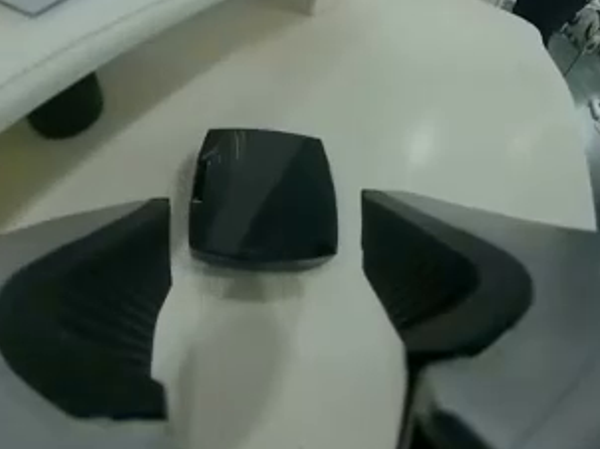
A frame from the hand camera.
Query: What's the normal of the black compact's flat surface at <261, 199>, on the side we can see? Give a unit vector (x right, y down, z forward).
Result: x=0.21, y=-0.33, z=-0.92
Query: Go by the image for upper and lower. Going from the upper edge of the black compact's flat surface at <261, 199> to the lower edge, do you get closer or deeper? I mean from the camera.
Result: closer
